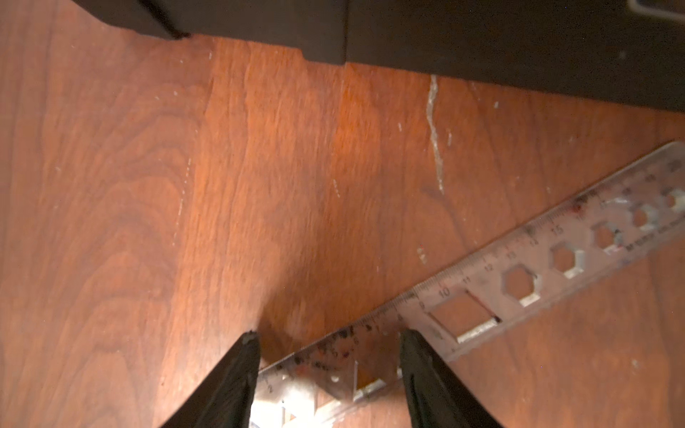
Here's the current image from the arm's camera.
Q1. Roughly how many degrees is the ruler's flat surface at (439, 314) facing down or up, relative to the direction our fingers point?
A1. Up by 28°.

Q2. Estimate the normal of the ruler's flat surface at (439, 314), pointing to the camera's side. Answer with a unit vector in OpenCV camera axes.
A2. [0.01, -0.01, -1.00]

